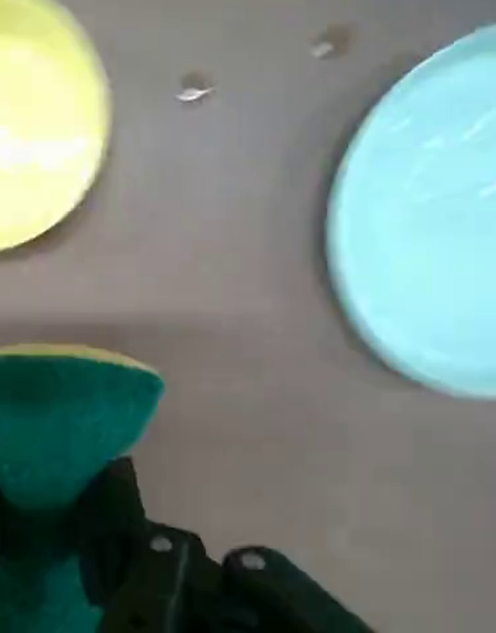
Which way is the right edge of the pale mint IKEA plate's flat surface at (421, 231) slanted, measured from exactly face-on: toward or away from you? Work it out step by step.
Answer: Normal (right, down, forward): (0.29, 0.11, -0.95)
Result: Away.
